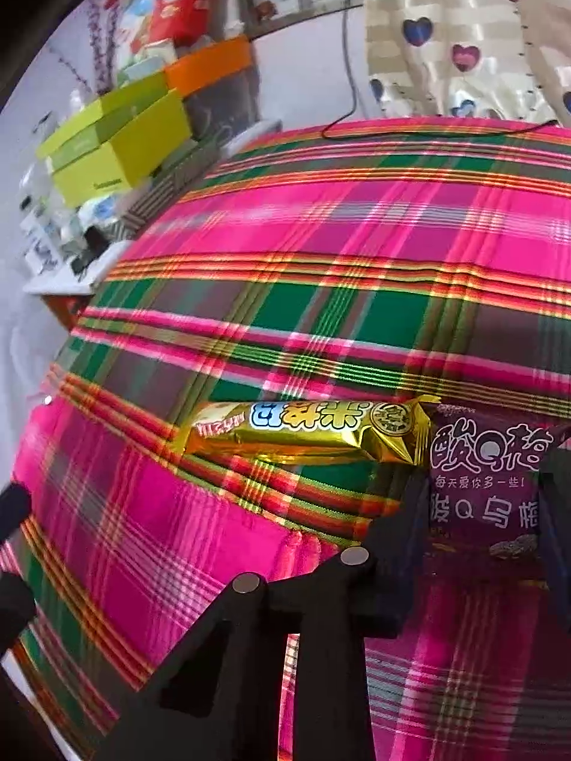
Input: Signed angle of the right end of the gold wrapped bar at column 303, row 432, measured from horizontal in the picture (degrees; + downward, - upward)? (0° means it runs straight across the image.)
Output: 2
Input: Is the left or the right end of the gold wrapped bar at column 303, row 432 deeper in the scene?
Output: Left
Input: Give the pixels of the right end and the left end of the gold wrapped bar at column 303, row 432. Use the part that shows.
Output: column 434, row 434 and column 174, row 426
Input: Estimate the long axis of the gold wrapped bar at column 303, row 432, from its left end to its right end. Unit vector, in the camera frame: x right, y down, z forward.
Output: x=0.87, y=-0.01, z=-0.49
